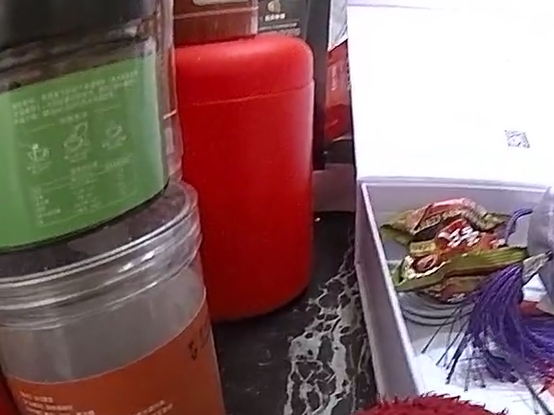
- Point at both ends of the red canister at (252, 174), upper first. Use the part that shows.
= (246, 35) and (264, 315)
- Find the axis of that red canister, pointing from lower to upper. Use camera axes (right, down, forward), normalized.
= (-0.07, -0.94, -0.34)
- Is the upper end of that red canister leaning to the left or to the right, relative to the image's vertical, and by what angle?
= 4° to the left.
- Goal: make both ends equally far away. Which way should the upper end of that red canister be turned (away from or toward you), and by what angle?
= Turn it 17° away from me.
